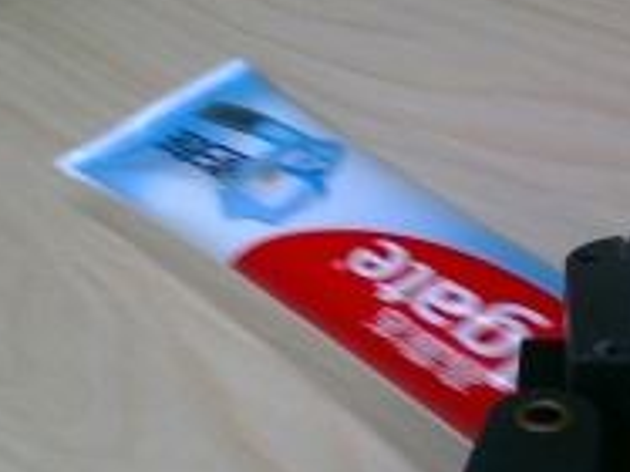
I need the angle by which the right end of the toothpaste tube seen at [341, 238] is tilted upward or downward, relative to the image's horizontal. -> 34 degrees downward
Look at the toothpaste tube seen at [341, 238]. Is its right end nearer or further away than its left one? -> nearer
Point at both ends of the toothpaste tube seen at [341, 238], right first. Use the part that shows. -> [536, 371] and [116, 85]
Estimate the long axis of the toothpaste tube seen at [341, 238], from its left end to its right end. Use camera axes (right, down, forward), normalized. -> x=0.57, y=0.41, z=-0.71
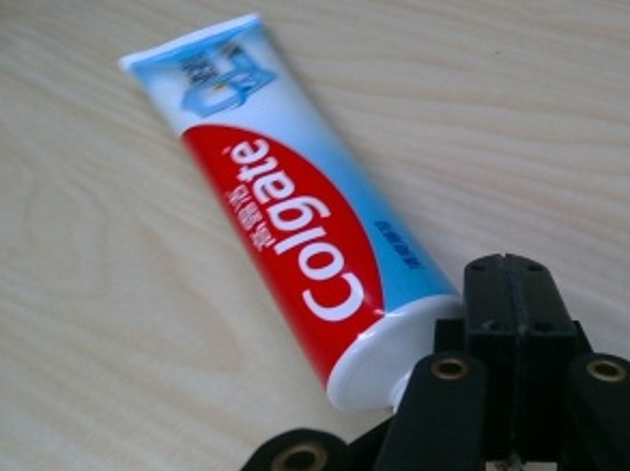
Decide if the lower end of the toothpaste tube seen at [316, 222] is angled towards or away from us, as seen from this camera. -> towards us
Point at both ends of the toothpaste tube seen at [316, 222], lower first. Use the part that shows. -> [420, 387] and [193, 26]
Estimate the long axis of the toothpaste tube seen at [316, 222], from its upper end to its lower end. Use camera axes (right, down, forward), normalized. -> x=0.38, y=0.65, z=-0.66
